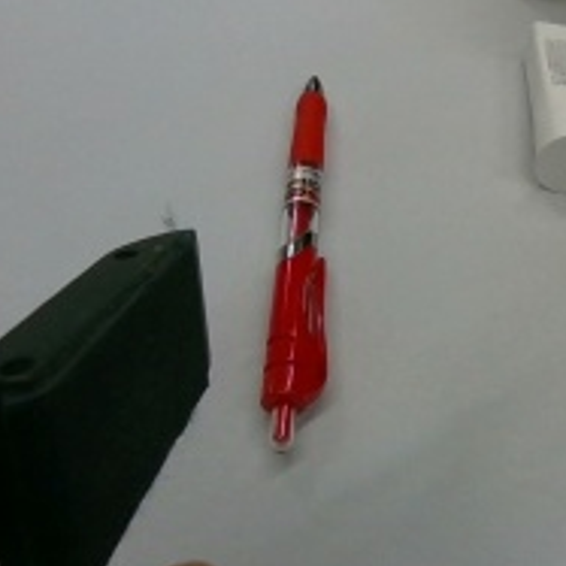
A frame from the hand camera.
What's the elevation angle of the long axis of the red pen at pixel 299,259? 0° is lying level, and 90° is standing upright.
1 deg.

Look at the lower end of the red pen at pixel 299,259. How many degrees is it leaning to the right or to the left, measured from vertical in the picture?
To the left by 3 deg.

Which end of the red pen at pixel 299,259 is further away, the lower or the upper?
The upper end.

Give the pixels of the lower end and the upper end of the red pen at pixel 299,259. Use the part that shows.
289,449 and 310,76

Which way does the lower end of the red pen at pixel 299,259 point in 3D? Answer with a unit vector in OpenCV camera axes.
[-0.05, 0.79, -0.60]

